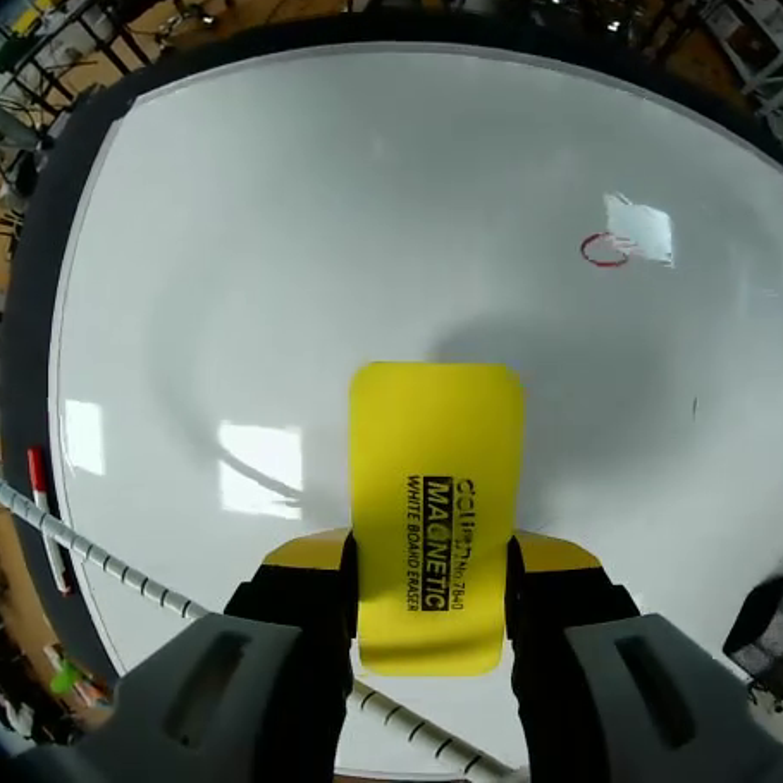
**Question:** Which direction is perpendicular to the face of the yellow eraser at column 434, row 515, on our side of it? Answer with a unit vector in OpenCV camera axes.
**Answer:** [-0.08, -0.03, -1.00]

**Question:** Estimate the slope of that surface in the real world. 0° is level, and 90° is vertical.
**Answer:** 3 deg

